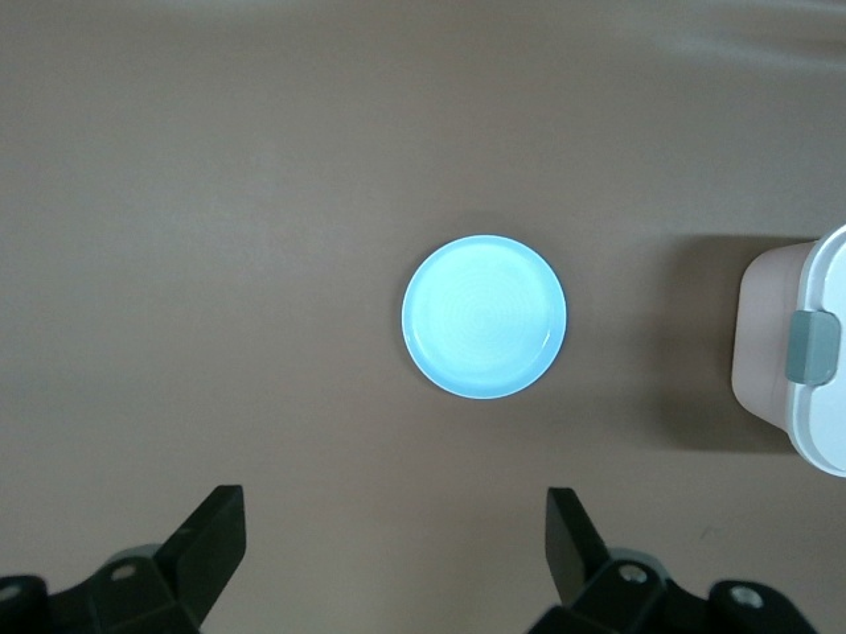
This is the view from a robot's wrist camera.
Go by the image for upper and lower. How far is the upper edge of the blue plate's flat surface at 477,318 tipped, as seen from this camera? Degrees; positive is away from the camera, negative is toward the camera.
-5
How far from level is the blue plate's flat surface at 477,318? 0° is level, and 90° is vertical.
0°
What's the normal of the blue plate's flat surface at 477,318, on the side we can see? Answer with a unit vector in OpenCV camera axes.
[0.00, 0.08, -1.00]
